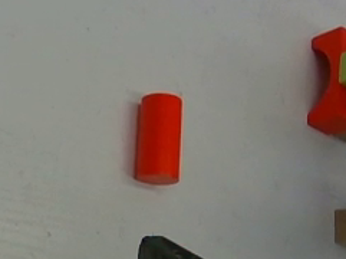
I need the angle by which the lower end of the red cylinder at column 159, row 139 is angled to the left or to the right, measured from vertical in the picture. 2° to the left
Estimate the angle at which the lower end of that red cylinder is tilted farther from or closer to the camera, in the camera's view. 19° closer to the camera
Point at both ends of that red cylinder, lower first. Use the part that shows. column 157, row 184 and column 160, row 92
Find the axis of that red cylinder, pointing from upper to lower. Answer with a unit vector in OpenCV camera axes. (-0.01, 0.94, -0.34)
